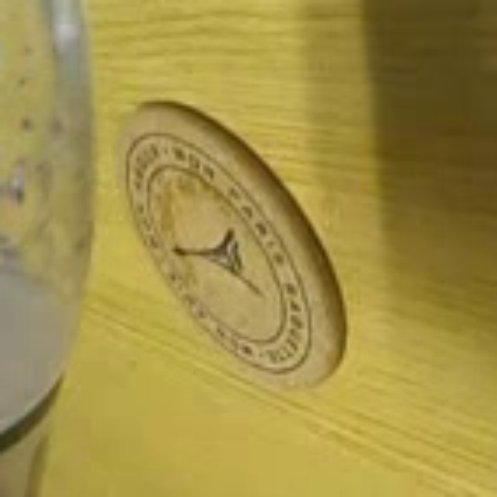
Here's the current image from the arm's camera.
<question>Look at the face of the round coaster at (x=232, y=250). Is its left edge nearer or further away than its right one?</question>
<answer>Further away</answer>
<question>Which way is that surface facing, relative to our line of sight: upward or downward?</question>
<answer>Down</answer>
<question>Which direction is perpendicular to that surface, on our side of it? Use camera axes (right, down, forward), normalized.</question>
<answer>x=-0.73, y=0.52, z=-0.44</answer>
